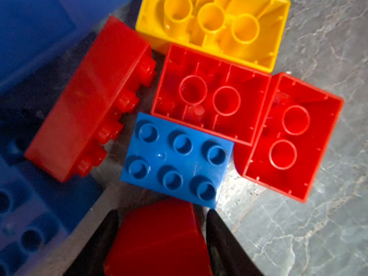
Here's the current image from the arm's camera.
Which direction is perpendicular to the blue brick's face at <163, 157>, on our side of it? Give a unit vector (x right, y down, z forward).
x=0.11, y=0.11, z=-0.99
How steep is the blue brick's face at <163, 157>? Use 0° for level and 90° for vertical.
1°.
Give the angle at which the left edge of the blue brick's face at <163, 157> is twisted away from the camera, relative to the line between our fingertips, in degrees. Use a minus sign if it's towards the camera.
1
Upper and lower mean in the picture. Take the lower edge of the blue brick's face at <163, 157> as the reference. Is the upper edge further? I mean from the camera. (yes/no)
No.
